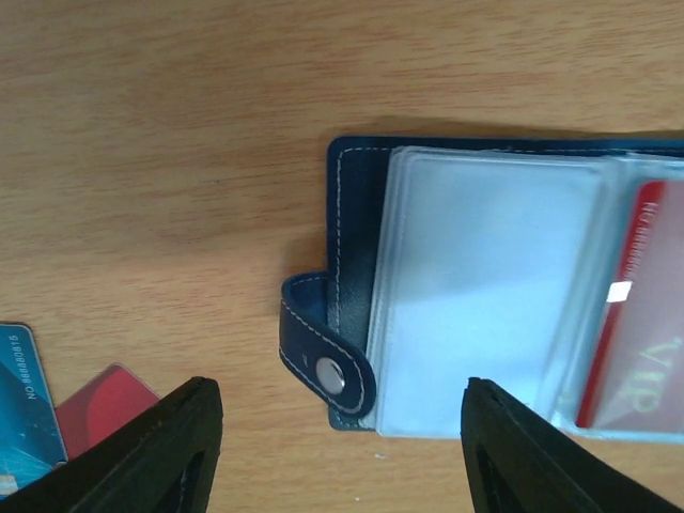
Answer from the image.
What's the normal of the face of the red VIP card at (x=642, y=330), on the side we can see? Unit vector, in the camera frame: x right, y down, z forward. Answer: (-0.02, 0.37, -0.93)
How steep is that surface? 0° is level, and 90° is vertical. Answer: 1 degree
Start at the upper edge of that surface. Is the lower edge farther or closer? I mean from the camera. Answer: farther
